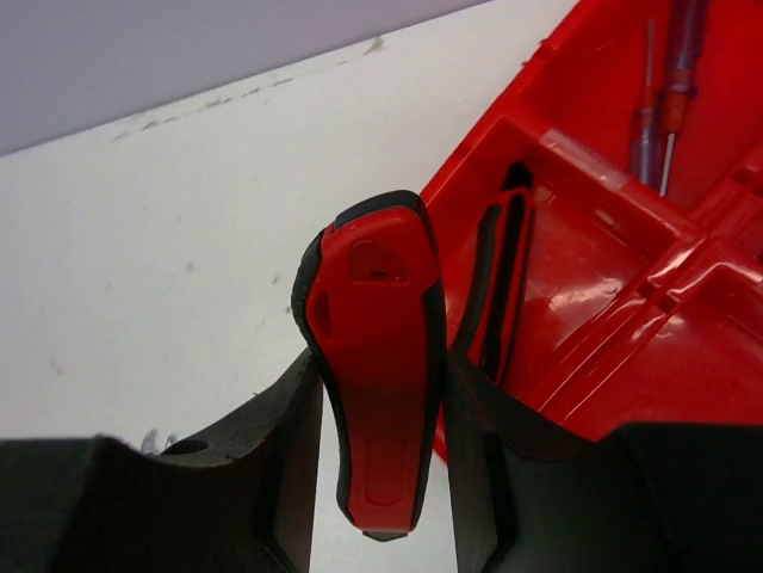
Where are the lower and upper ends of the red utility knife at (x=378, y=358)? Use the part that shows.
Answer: (x=387, y=540) and (x=369, y=192)
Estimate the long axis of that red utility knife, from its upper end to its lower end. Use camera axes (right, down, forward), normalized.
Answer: x=0.03, y=0.80, z=0.60
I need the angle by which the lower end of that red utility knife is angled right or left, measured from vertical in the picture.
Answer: 3° right
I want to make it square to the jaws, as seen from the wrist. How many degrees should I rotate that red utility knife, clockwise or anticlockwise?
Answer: turn it 1° clockwise
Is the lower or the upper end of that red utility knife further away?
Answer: lower
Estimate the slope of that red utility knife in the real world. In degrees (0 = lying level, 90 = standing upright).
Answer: 43°
